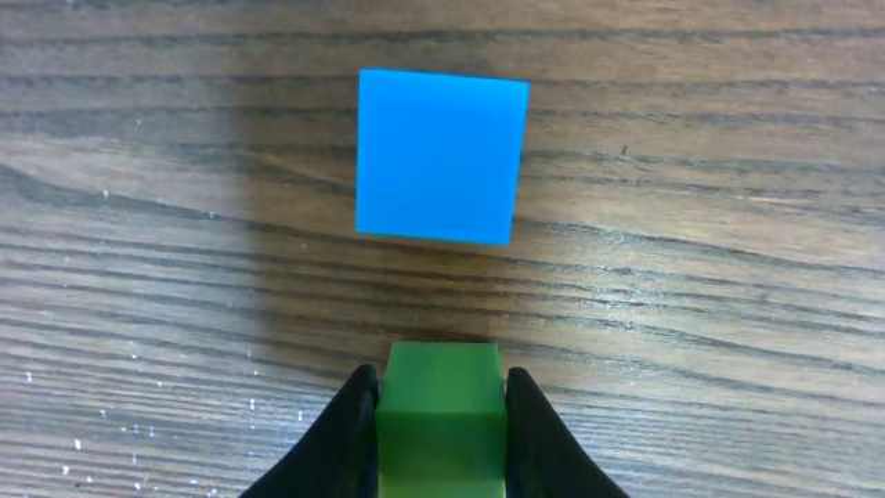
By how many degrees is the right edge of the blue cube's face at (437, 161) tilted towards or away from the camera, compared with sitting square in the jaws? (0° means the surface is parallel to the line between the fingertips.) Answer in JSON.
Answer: {"direction": "towards", "degrees": 3}
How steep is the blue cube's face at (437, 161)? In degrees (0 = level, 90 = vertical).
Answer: 4°
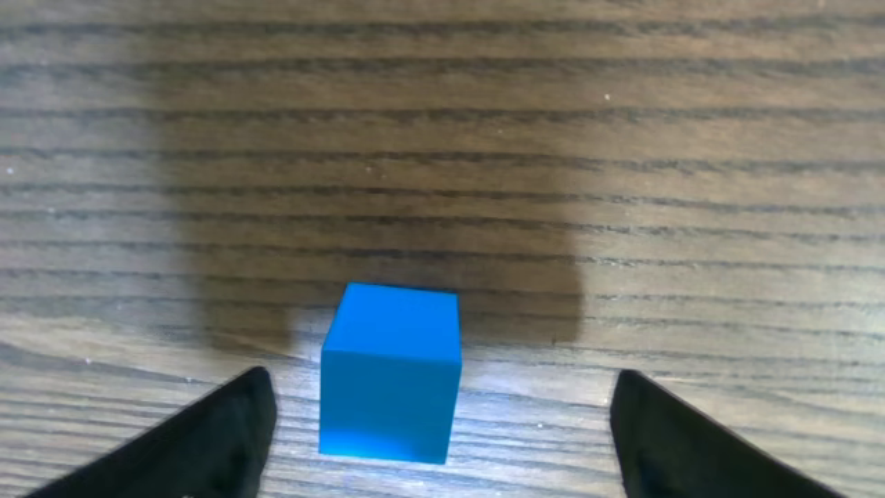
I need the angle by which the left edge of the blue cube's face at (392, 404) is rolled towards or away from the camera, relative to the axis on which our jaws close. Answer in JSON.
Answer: {"direction": "towards", "degrees": 2}
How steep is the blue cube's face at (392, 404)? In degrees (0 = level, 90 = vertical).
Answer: 2°
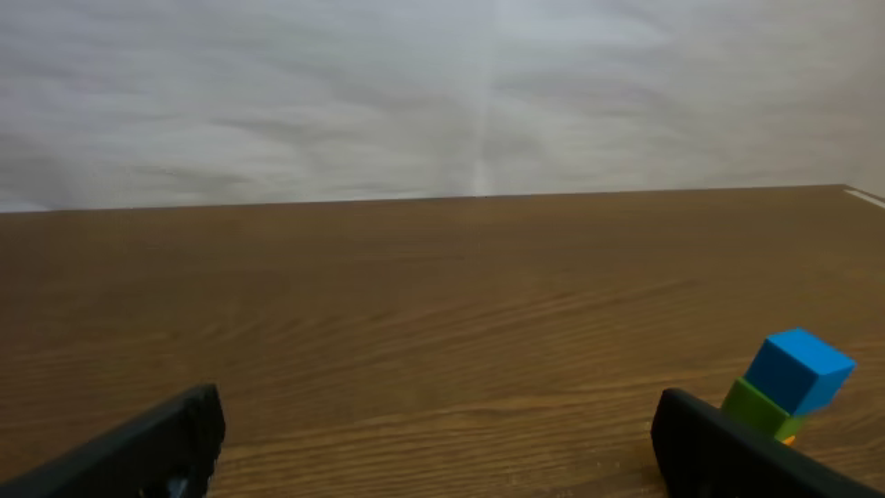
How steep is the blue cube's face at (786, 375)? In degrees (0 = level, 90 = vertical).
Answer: 88°
